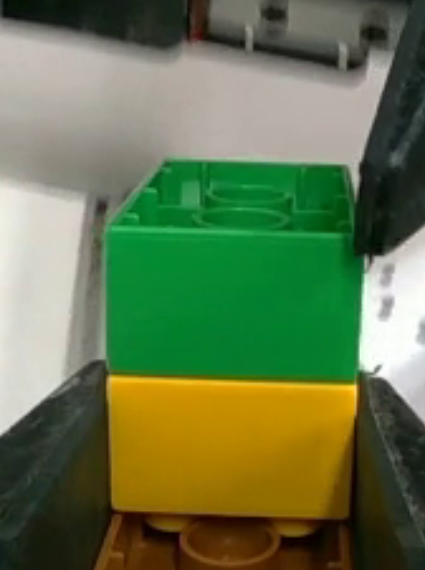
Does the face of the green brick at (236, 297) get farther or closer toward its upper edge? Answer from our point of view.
closer
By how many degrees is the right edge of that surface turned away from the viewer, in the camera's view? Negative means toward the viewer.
-3
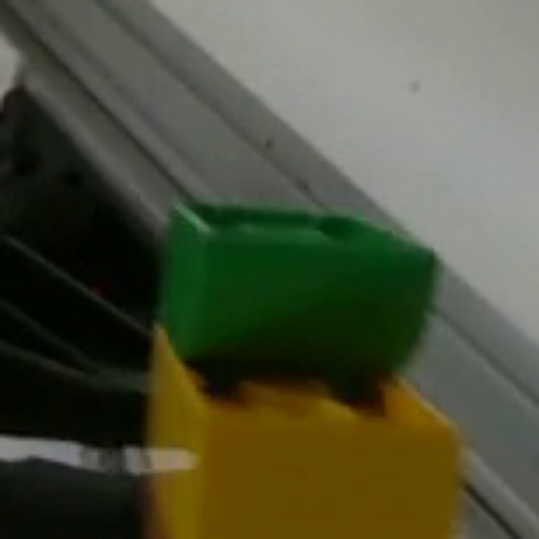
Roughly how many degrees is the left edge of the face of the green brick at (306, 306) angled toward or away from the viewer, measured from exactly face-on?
toward the viewer by 8°
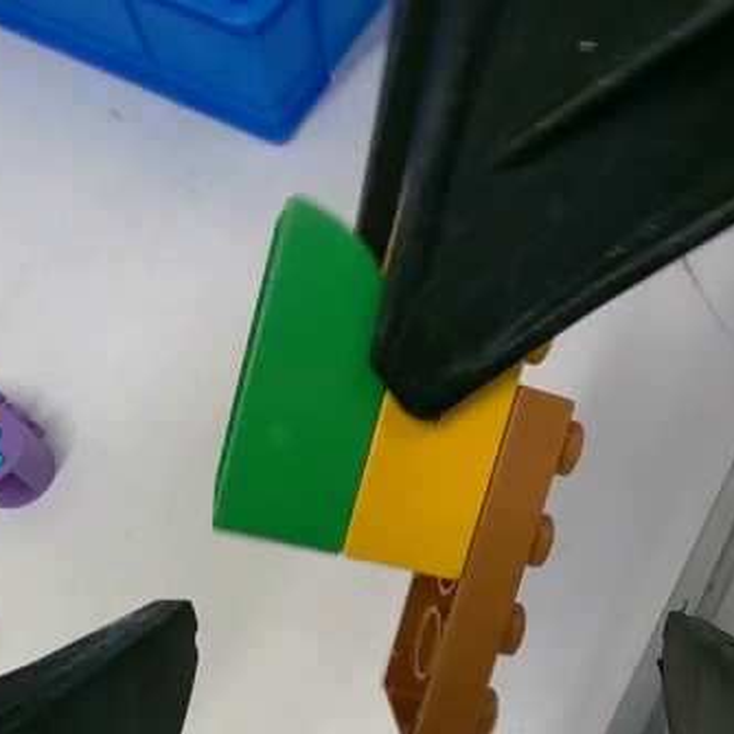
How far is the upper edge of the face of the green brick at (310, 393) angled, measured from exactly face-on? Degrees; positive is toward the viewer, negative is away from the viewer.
6
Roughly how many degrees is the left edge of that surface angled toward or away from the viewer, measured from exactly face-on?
toward the viewer by 6°
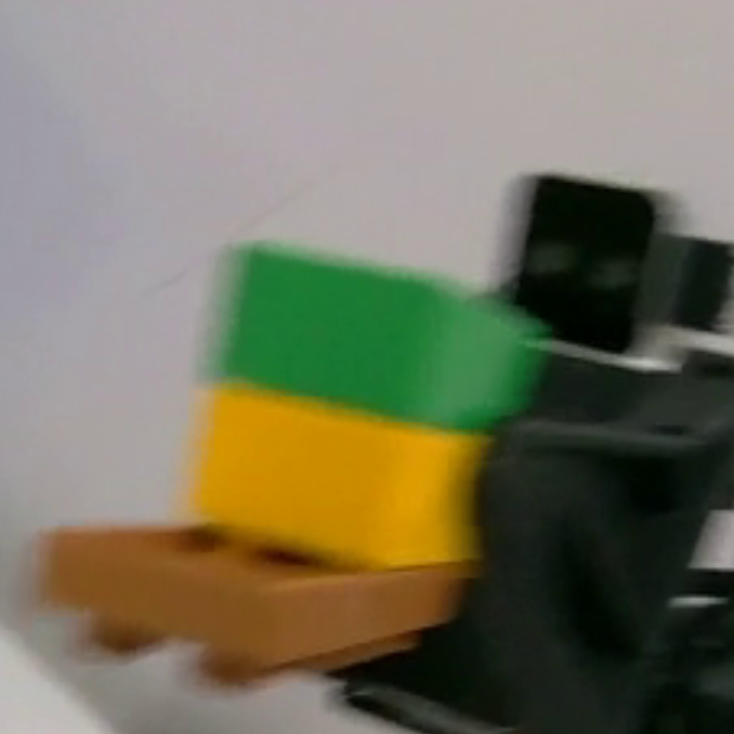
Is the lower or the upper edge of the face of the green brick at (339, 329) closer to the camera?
the lower edge
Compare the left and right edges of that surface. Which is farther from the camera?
the left edge
